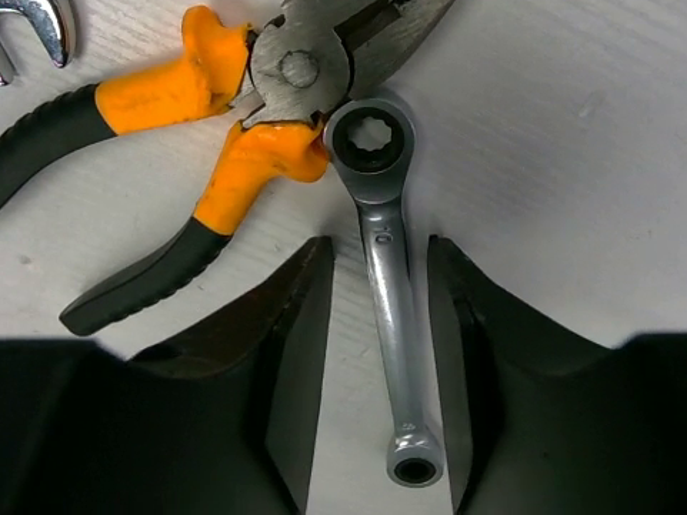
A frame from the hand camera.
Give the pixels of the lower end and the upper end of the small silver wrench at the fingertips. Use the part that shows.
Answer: (420,486) and (364,99)
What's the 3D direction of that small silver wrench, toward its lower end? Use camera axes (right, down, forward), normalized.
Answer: [0.16, 0.78, 0.61]
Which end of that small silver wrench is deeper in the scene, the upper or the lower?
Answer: Lower.
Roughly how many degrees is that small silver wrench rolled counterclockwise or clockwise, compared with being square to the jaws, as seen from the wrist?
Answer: CCW by 6 deg.
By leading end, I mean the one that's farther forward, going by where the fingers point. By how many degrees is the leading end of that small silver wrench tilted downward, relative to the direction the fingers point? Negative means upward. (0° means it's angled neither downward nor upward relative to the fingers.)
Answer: -71
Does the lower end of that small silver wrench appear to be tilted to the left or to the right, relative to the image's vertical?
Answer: Right.
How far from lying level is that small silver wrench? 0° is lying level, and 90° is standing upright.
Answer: 3 deg.
